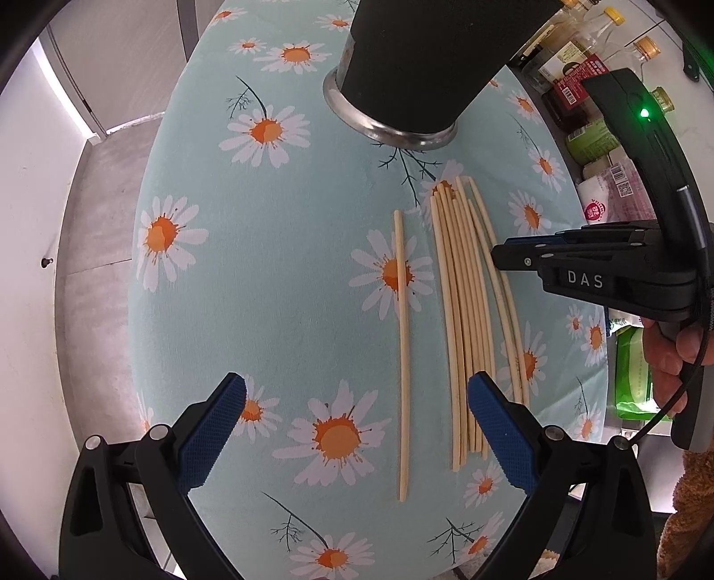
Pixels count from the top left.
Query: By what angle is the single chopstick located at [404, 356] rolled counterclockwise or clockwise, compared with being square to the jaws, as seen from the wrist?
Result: counterclockwise by 2 degrees
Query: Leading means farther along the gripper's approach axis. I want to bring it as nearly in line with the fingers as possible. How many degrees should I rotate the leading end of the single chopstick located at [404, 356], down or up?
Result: turn it down by 69 degrees
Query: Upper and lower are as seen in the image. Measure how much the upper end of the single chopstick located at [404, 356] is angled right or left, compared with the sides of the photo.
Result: left by 1 degree
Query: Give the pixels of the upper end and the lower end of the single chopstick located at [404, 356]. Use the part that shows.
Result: [397, 209] and [403, 502]
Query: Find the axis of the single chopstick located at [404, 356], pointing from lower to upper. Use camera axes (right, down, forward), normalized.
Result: x=-0.03, y=-0.99, z=0.14
